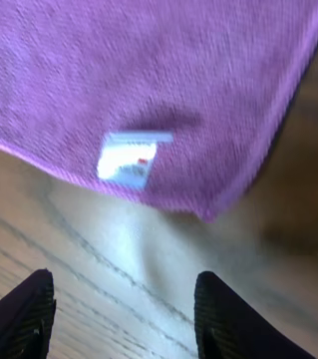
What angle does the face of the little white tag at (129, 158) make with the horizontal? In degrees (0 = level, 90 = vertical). 11 degrees
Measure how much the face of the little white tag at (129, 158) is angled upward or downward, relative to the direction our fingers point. upward by 22 degrees
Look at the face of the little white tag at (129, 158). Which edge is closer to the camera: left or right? the right edge
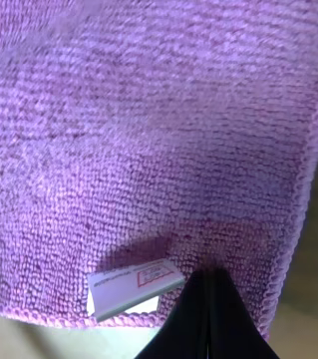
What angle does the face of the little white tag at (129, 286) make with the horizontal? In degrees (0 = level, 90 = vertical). 50 degrees
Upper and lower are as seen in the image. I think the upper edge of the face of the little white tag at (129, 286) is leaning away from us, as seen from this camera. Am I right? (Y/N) Y
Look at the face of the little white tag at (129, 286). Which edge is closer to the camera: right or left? the right edge
